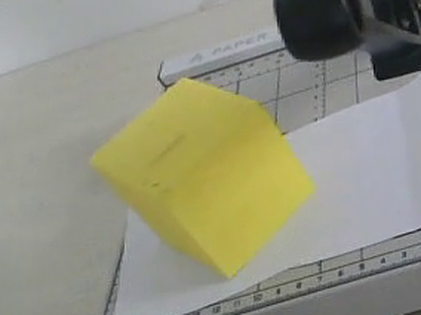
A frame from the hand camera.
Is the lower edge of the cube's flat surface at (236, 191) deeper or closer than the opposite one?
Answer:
Deeper.
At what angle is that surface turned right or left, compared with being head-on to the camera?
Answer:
35 degrees right.
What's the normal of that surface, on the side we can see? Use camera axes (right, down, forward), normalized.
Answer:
x=0.52, y=0.26, z=-0.82
